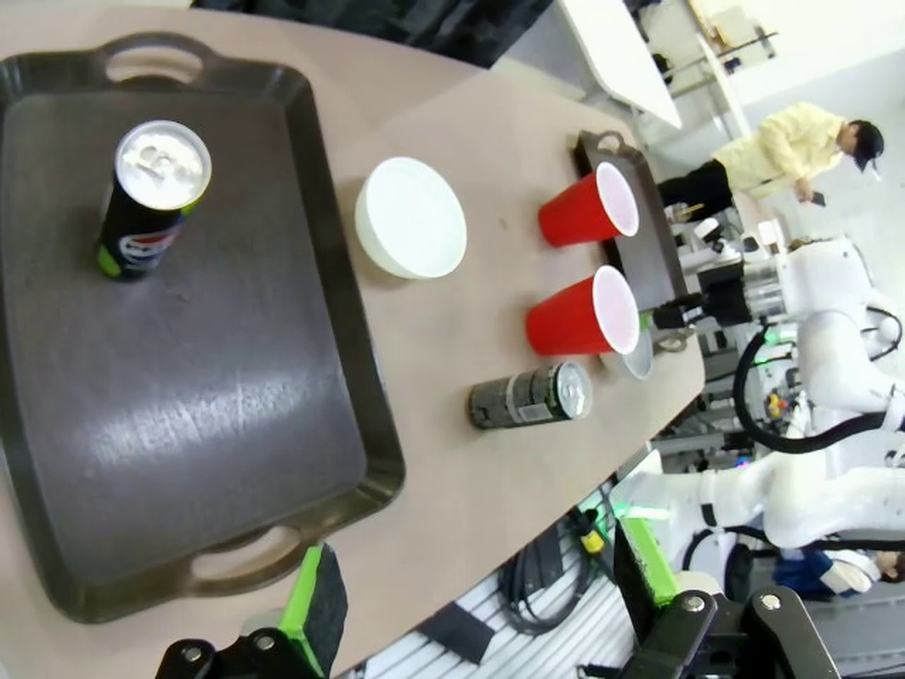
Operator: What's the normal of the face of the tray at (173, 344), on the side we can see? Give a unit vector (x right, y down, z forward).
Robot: (0.69, -0.20, -0.69)
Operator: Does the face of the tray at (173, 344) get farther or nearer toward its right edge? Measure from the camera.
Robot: farther
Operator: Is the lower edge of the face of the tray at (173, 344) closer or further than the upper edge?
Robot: closer
